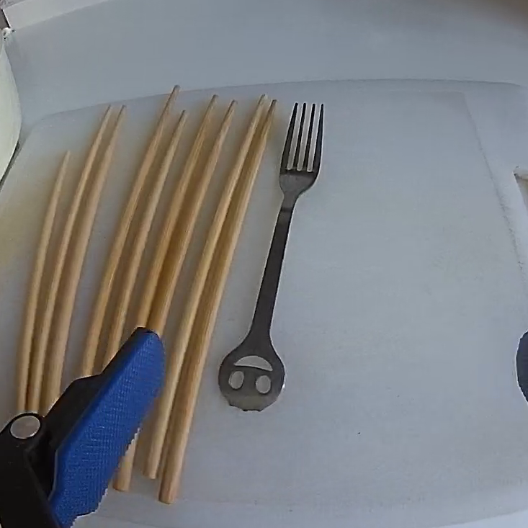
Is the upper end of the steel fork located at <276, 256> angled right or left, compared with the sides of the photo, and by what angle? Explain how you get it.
Ends: upper <314, 103>; lower <244, 409>
Result: Right by 13 deg.
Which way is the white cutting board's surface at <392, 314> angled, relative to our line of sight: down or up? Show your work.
Normal (right, down, forward): x=-0.14, y=-0.50, z=-0.85
Result: Up.
